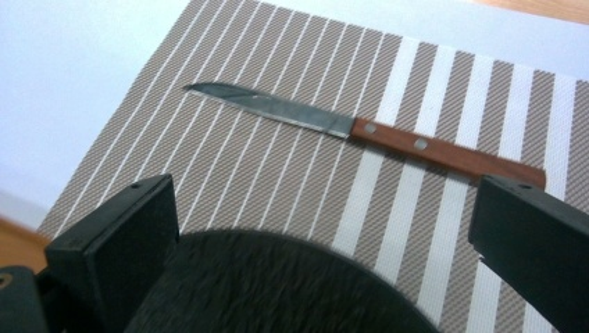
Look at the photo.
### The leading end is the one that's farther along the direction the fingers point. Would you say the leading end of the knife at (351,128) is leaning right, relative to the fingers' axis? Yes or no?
No

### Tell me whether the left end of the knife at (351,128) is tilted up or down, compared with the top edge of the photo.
Up

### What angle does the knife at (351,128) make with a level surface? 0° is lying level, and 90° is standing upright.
5°

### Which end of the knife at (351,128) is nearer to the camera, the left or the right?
The right end

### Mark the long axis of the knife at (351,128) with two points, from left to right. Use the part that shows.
(186,82) and (545,184)

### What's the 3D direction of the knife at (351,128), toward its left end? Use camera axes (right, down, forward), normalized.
(-0.92, -0.31, 0.26)

